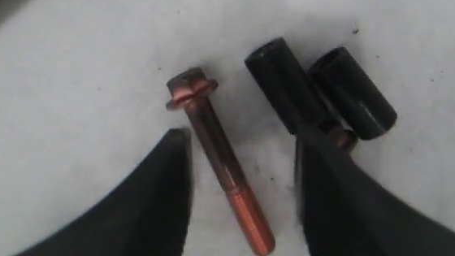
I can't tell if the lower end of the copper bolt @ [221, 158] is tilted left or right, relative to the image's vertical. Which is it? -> right
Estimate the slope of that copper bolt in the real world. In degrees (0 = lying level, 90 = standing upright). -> 3 degrees
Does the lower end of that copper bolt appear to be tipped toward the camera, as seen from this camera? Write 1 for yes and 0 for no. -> 0
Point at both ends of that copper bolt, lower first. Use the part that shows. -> [267, 255] and [181, 72]
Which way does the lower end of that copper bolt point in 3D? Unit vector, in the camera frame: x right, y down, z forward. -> x=0.42, y=0.87, z=0.25
